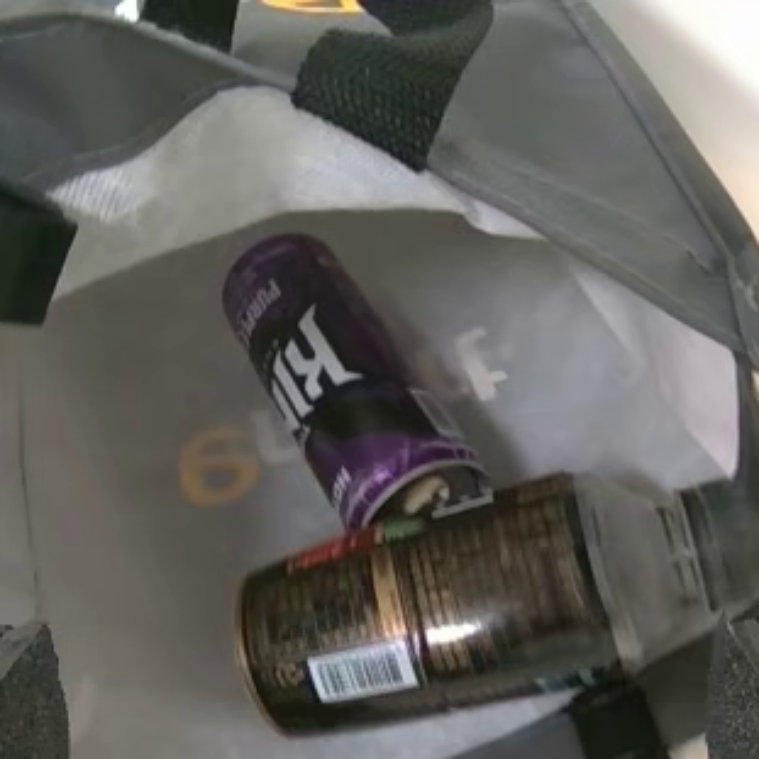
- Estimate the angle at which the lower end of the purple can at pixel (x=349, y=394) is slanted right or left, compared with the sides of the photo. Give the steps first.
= Ends: lower (x=438, y=532); upper (x=254, y=246)
Result: right by 33°
